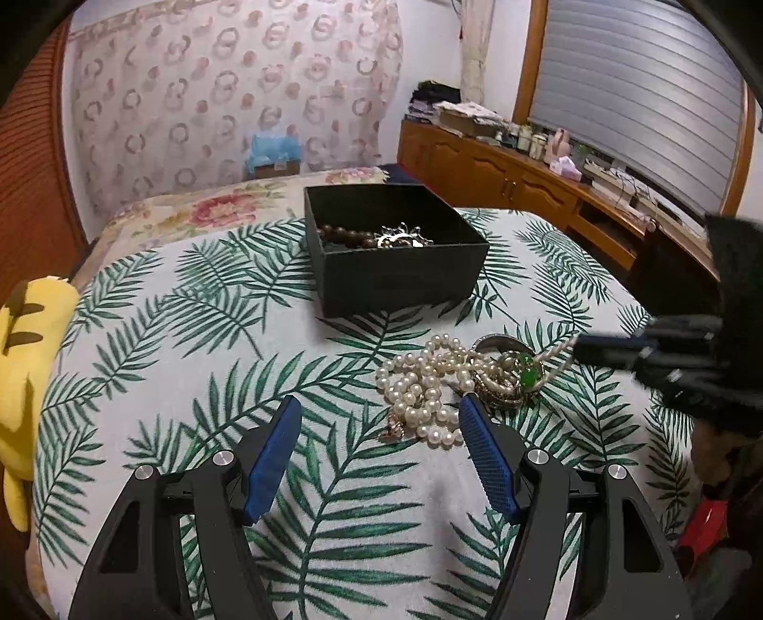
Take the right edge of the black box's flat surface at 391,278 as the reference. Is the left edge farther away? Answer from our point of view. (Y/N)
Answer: N
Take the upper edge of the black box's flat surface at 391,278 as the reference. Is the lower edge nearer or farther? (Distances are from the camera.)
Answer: farther
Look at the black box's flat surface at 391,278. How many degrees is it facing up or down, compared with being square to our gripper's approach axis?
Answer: 34° down
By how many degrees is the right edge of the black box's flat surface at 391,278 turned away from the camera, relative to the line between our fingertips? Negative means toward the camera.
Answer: 17
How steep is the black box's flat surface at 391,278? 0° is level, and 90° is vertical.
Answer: 89°
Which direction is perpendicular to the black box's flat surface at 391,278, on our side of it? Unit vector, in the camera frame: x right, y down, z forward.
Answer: [0.30, 0.69, -0.66]
